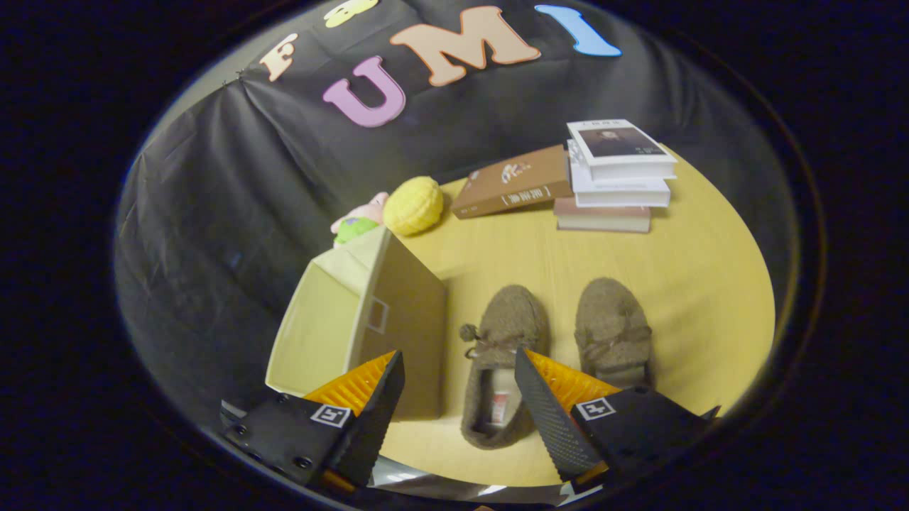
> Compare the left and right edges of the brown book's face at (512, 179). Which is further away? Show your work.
Normal (right, down, forward): [-0.60, -0.59, -0.54]
Result: Left
